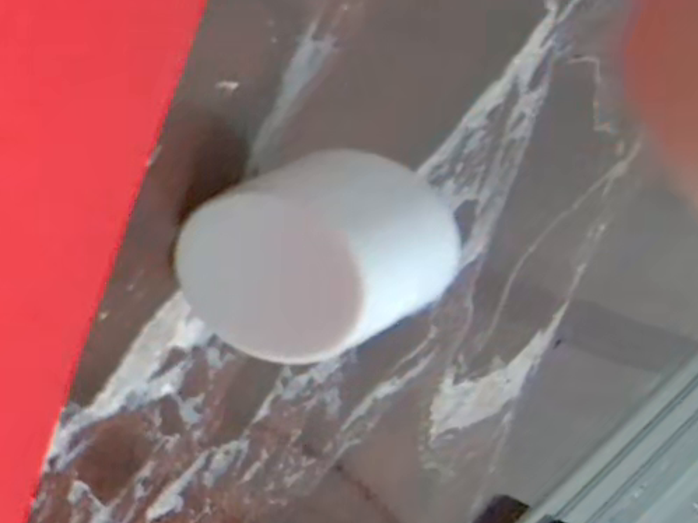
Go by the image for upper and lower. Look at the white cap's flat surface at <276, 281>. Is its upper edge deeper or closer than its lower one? Closer
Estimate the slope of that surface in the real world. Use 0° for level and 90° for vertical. 89 deg
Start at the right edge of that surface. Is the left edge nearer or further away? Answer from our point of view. Further away
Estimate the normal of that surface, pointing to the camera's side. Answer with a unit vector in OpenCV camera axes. (-0.38, 0.27, -0.88)
